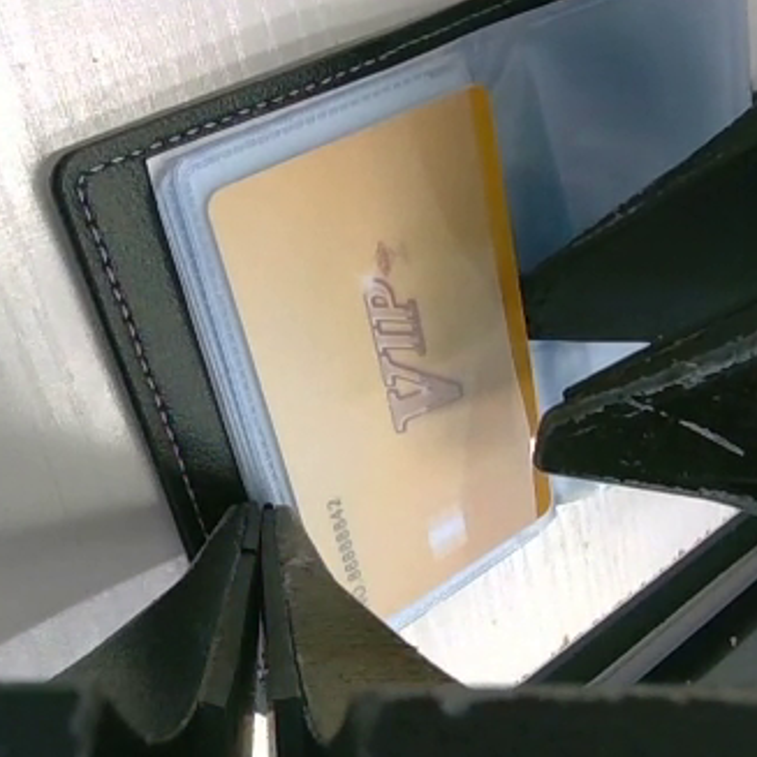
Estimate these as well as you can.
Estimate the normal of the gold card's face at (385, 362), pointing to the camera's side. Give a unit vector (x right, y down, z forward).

[0.61, 0.18, -0.77]

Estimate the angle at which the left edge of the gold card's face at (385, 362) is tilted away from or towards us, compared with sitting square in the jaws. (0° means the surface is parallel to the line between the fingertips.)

31° towards.

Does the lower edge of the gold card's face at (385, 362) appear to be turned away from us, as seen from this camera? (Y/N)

Y

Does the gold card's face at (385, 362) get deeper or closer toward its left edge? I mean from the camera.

Closer.

